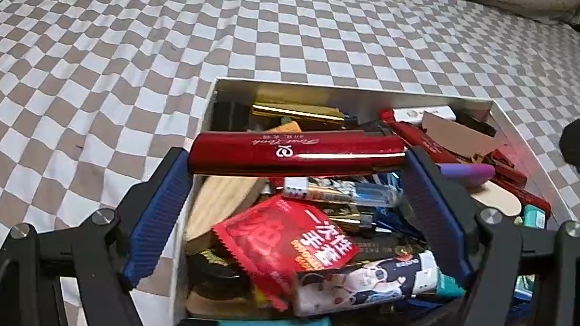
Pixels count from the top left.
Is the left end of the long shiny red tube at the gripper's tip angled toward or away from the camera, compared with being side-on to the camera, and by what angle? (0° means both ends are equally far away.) 2 deg away
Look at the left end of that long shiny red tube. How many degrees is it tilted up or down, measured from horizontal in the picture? 0 deg
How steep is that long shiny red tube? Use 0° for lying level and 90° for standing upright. 15 deg
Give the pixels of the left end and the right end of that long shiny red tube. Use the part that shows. (188, 151) and (404, 152)
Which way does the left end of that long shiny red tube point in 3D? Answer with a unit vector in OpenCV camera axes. (-1.00, -0.01, 0.06)
